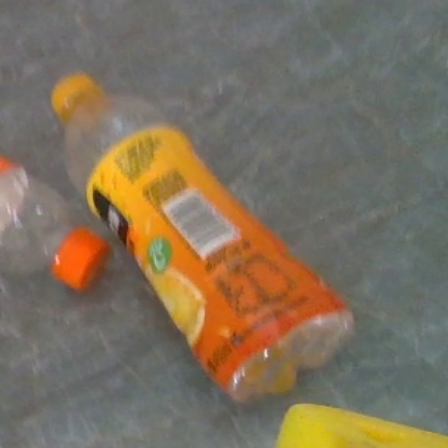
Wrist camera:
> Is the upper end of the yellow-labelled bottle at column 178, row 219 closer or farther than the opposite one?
farther
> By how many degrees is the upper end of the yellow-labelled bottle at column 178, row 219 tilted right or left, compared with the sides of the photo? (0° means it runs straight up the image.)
39° left
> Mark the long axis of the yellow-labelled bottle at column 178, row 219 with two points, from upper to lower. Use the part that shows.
column 65, row 77 and column 305, row 379
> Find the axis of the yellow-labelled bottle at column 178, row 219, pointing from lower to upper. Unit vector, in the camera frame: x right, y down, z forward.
x=-0.56, y=-0.69, z=0.46
